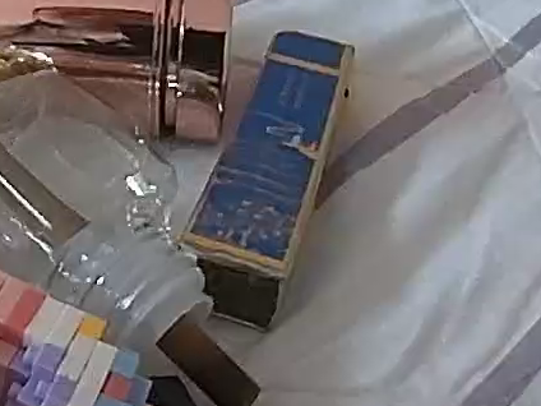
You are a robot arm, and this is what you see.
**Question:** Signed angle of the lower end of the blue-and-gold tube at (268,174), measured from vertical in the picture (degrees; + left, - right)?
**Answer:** 20

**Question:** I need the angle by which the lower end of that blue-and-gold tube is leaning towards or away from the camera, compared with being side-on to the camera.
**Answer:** 50° towards.

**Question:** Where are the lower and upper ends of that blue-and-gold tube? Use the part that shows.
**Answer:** (214,313) and (315,34)

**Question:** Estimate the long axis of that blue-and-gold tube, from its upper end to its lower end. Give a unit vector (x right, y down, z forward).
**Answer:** x=-0.24, y=0.66, z=-0.72

